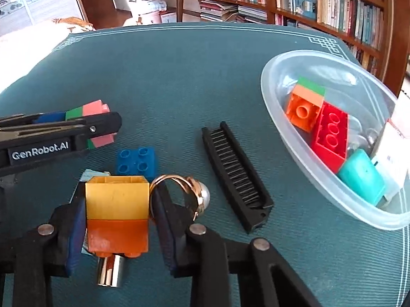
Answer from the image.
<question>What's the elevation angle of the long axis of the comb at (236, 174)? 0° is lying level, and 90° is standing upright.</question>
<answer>0°.</answer>
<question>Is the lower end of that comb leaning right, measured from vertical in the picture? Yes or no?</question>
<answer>Yes.</answer>
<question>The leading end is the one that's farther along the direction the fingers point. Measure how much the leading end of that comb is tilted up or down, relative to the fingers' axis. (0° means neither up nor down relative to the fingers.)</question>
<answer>Up by 25°.</answer>
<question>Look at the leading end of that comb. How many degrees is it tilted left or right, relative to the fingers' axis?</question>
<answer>Left by 5°.</answer>
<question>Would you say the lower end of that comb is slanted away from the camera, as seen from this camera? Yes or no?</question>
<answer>No.</answer>
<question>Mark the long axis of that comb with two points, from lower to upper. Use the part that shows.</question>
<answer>(260, 226) and (209, 124)</answer>
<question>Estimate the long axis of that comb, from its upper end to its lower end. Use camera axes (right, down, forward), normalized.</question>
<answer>[0.34, 0.71, -0.62]</answer>
